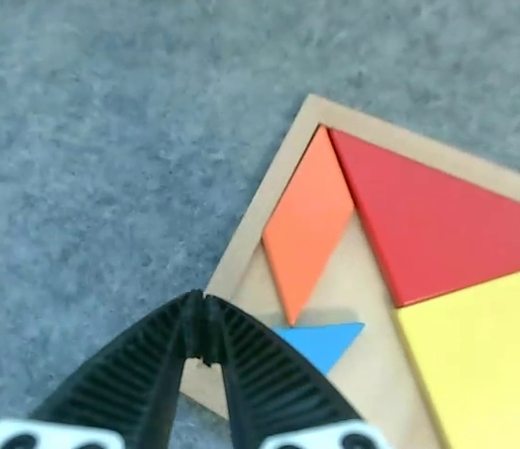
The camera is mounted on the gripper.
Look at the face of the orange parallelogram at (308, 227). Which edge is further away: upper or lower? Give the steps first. Normal (right, down, forward): x=-0.11, y=-0.22, z=-0.97
Result: The upper edge
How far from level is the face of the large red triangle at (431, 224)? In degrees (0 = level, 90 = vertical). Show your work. Normal (right, down, forward): x=-0.09, y=-0.22, z=-0.97
Up: x=-0.09, y=-0.21, z=-0.97
Result: 1 degree
